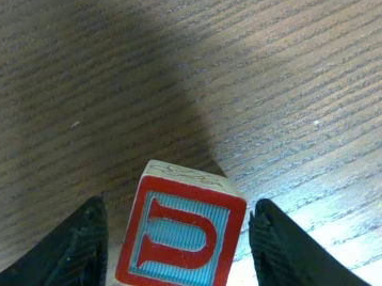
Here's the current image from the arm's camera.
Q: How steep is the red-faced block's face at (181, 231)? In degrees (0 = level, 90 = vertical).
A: 2 degrees
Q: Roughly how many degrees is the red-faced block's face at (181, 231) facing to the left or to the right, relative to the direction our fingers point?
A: to the right by 2 degrees
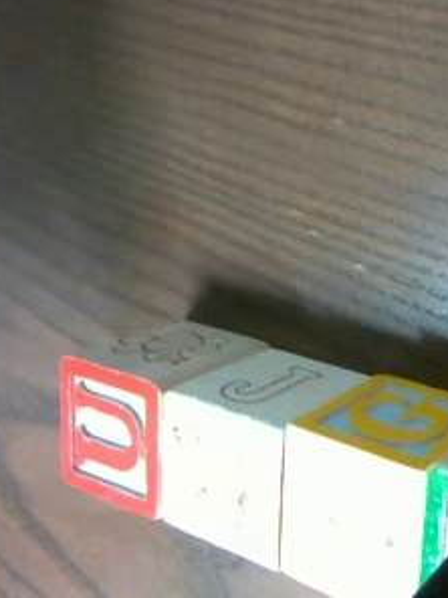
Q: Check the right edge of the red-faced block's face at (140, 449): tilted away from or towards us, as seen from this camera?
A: towards us
